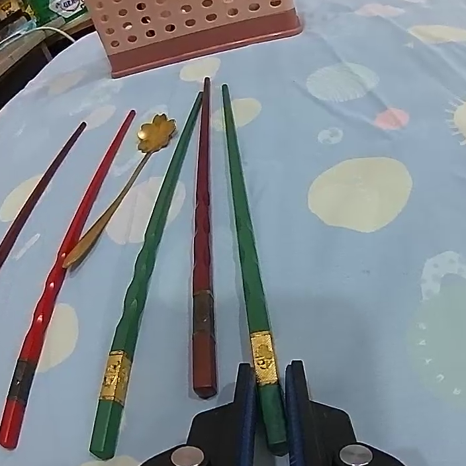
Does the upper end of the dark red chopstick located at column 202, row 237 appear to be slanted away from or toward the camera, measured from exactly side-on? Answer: Away
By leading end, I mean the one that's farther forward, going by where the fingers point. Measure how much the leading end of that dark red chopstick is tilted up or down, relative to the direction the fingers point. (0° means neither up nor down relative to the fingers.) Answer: 36 degrees up
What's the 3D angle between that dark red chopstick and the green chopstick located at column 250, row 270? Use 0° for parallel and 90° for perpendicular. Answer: 2 degrees
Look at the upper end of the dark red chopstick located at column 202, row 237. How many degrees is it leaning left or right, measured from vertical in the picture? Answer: 0 degrees
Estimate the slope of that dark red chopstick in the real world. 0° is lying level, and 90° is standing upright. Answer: 1 degree
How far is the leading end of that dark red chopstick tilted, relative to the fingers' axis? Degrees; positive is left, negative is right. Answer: 8
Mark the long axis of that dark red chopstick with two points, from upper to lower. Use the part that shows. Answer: column 206, row 77 and column 205, row 398
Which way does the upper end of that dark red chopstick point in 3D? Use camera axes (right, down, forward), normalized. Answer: [-0.05, -0.70, 0.71]
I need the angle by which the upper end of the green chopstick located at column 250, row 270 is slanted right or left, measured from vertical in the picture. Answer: 9 degrees left
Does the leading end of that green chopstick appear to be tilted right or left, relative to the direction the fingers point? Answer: Left
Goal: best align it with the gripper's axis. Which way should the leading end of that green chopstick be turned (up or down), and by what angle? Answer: Turn it 35 degrees down
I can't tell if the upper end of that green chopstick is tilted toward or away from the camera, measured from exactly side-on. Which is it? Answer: Away
